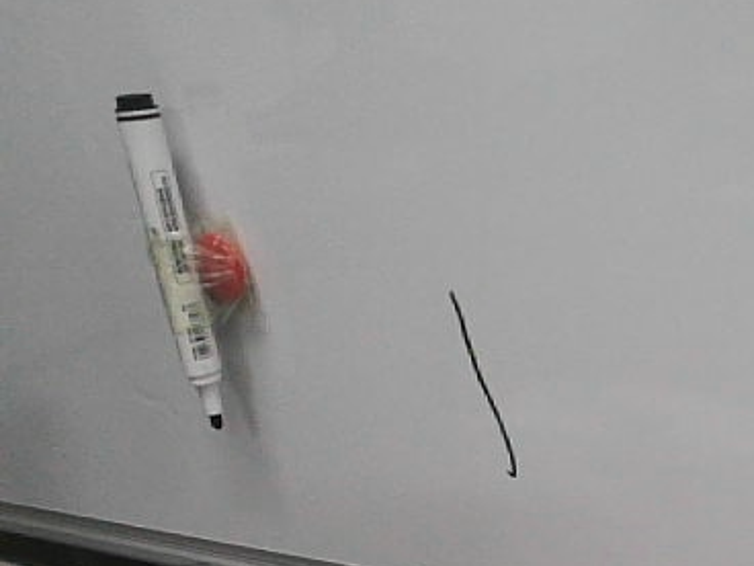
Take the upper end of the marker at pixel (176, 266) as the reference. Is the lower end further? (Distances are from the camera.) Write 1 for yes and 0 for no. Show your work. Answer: Ends: lower (218, 428); upper (132, 94)
Axis, upper to lower (right, down, forward): (0.15, 0.96, 0.23)
Result: 1
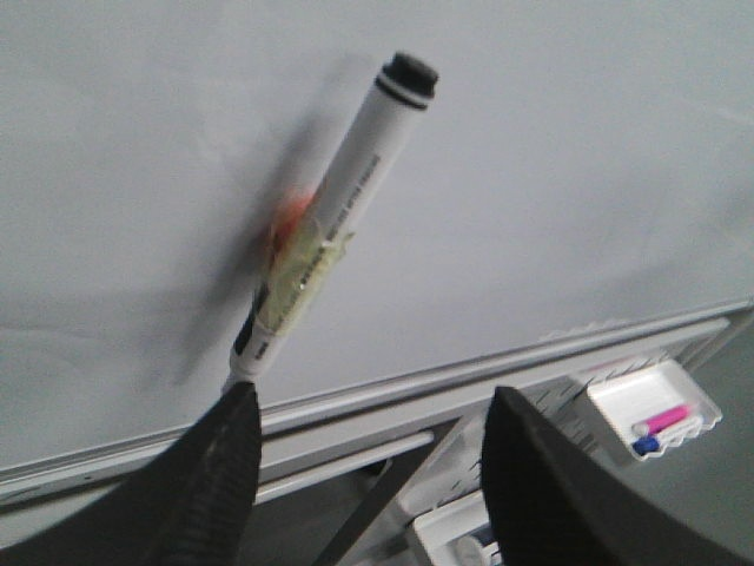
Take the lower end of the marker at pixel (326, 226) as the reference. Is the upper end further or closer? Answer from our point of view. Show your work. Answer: Ends: upper (419, 60); lower (233, 390)
Axis, lower to upper (right, down, forward): (0.48, -0.73, -0.50)
Result: Closer.
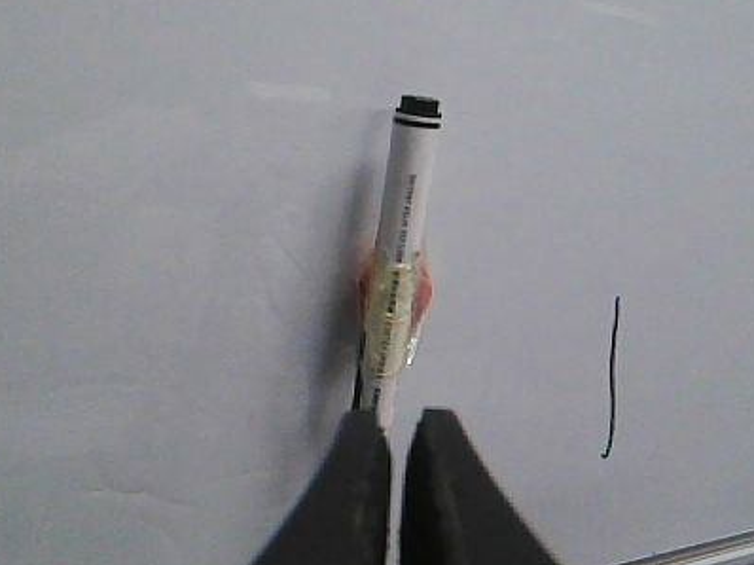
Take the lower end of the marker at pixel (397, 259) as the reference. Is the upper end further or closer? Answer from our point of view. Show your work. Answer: Ends: upper (420, 96); lower (373, 426)
Axis, lower to upper (right, down, forward): (0.13, -0.96, -0.26)
Result: Closer.
